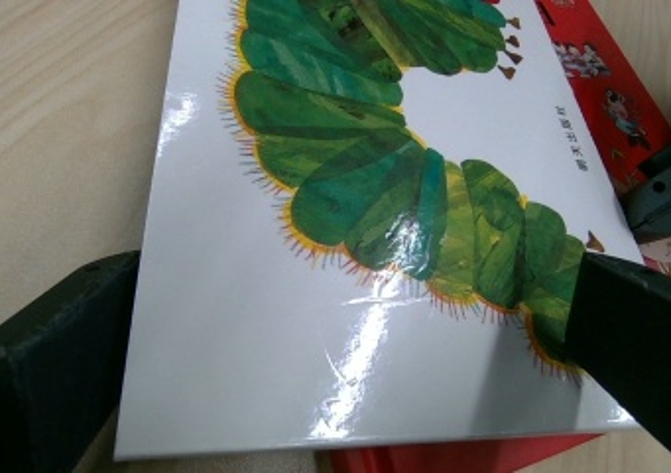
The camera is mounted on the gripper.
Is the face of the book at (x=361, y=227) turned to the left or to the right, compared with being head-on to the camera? right
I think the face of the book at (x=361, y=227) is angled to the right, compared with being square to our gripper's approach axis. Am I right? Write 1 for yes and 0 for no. 1
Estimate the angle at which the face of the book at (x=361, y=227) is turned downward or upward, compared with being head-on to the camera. 28 degrees up
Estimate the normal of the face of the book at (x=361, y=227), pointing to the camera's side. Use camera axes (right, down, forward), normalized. [0.31, -0.41, -0.85]
